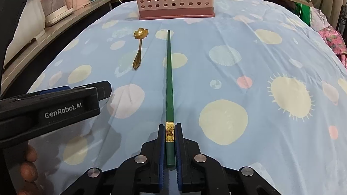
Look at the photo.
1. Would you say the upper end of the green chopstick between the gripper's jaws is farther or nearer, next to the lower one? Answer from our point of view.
farther
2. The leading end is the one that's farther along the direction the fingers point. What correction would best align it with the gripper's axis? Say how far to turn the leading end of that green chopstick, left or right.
turn it right by 1 degree
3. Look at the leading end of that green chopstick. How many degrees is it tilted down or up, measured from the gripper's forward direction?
up by 30 degrees
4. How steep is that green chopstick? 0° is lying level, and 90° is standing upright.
3 degrees
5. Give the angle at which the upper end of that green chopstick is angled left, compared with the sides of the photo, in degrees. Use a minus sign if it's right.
1
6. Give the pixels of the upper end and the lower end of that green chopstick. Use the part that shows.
x=168, y=30 and x=170, y=167
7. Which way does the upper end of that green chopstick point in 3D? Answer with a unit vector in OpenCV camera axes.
x=-0.03, y=-0.73, z=0.69
